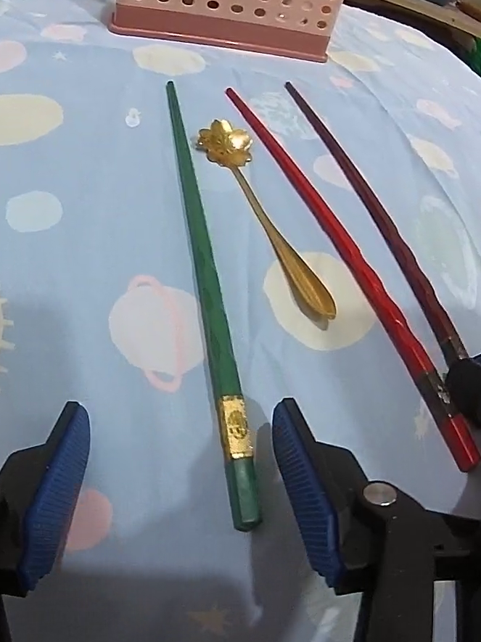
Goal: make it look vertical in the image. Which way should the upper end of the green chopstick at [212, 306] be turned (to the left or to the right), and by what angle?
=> Turn it 10° to the right
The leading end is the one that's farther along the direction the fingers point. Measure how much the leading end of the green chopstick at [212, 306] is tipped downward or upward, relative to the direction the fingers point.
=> 38° upward
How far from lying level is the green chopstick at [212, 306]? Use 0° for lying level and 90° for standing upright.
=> 1°
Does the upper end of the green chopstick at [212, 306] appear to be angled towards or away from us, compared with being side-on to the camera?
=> Away from us
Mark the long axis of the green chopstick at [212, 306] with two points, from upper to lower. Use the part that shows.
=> [168, 82] and [250, 531]
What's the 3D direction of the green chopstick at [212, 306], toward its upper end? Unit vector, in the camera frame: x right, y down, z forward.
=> x=-0.18, y=-0.83, z=0.53
